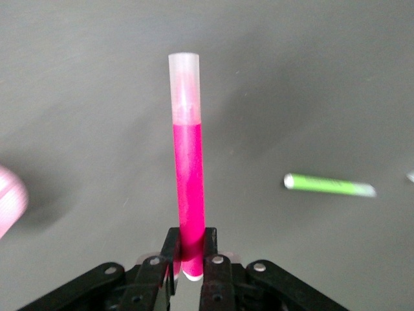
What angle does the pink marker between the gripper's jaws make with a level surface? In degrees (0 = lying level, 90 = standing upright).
10 degrees.
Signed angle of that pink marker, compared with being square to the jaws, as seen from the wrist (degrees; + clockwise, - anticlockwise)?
-1
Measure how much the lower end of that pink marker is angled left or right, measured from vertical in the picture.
Right by 3 degrees.
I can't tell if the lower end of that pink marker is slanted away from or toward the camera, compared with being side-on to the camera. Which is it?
Away.
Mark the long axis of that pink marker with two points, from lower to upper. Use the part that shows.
(195, 280) and (181, 53)
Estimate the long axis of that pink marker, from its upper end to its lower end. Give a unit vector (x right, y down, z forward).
(0.04, 0.97, 0.22)
